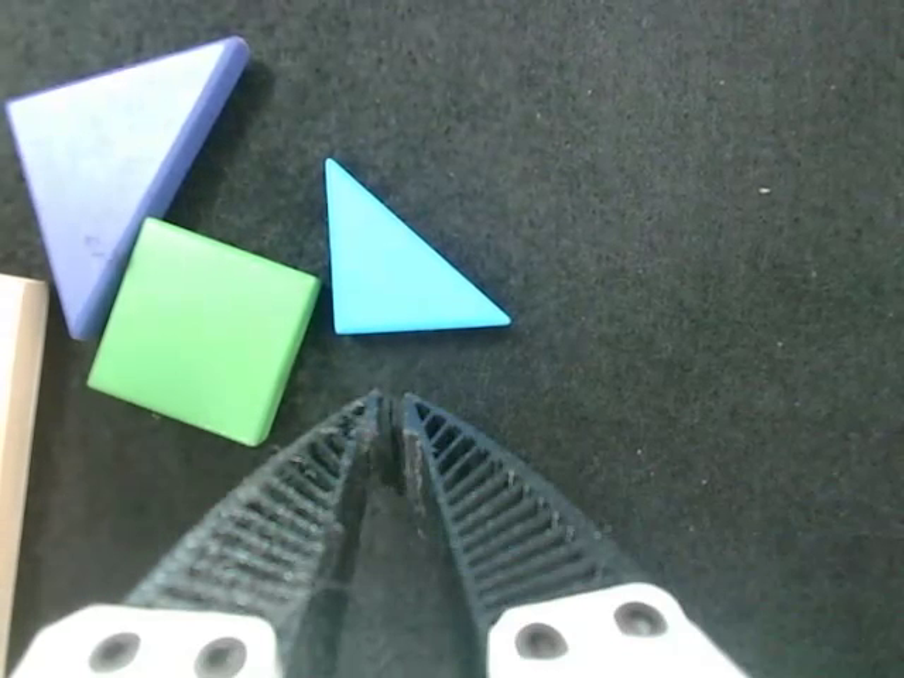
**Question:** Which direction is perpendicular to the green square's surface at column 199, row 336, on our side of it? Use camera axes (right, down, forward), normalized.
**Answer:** [-0.01, 0.05, -1.00]

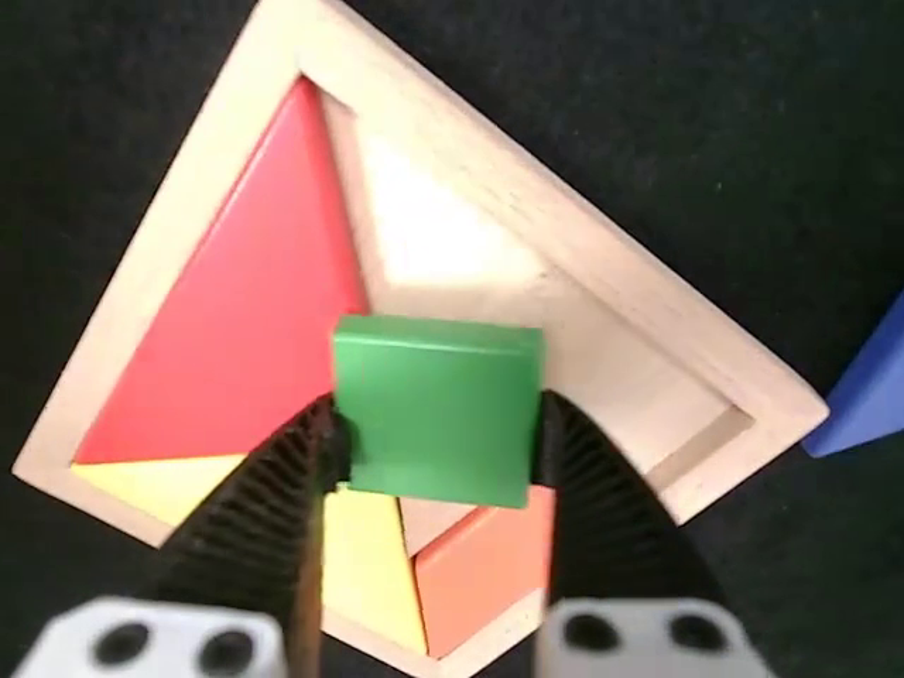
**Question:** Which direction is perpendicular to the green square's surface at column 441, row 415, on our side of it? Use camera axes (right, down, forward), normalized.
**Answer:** [-0.01, 0.50, -0.87]

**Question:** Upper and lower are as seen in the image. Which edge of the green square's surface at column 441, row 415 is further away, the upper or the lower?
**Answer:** lower

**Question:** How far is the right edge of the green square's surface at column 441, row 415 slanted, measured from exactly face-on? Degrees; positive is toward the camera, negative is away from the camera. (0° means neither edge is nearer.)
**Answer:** 2

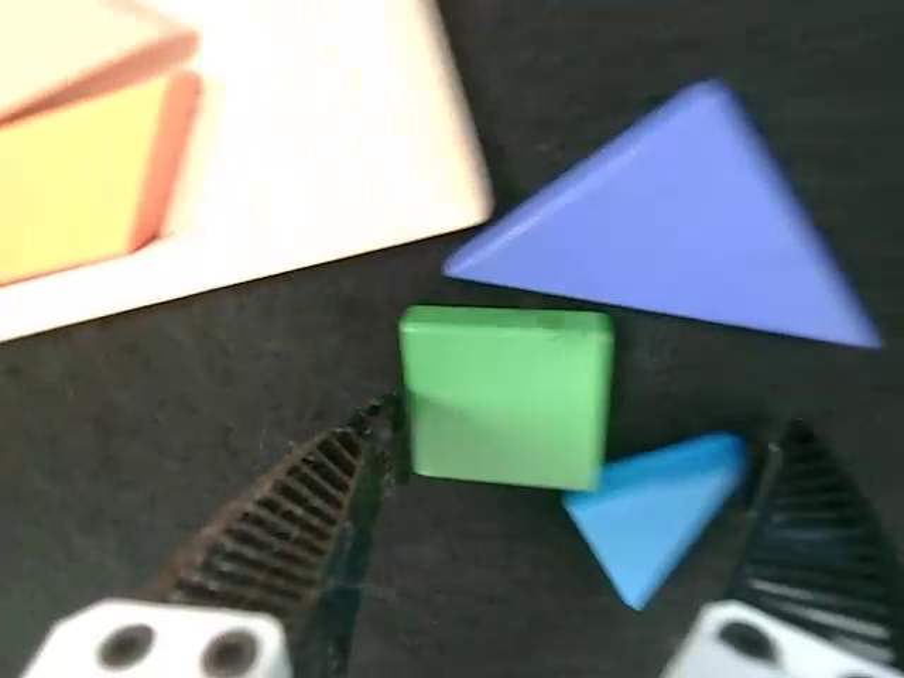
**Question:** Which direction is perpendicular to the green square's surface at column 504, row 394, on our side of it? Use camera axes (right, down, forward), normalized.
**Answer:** [-0.13, 0.50, -0.86]

